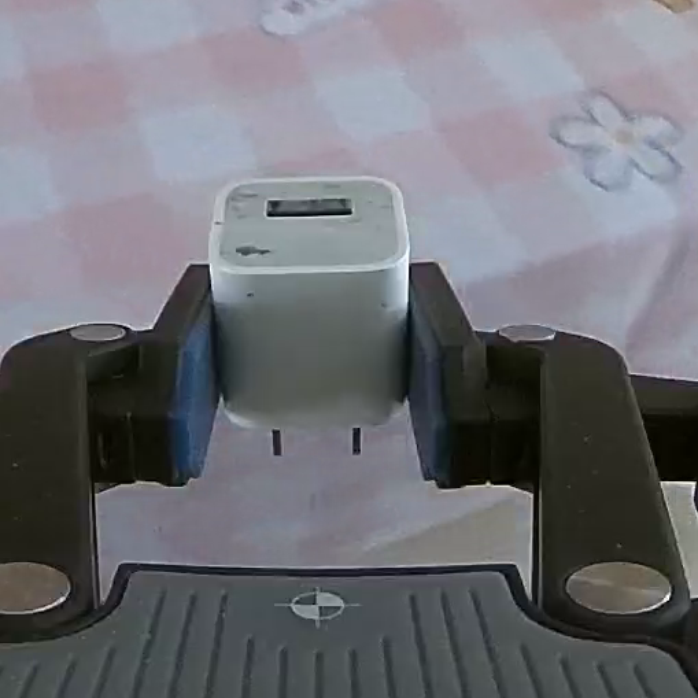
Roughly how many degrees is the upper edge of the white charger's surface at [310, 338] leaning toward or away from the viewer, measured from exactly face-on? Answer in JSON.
{"direction": "toward", "degrees": 29}
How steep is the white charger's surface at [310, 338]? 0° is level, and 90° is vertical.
60°.
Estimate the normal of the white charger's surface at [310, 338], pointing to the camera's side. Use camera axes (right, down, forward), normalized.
(0.03, 0.50, -0.87)
